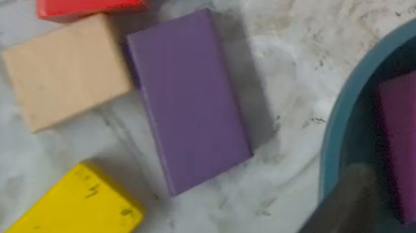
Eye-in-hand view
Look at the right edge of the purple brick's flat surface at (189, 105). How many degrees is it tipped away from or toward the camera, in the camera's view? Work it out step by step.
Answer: Normal (right, down, forward): (-0.05, 0.07, -1.00)
Result: 5 deg toward
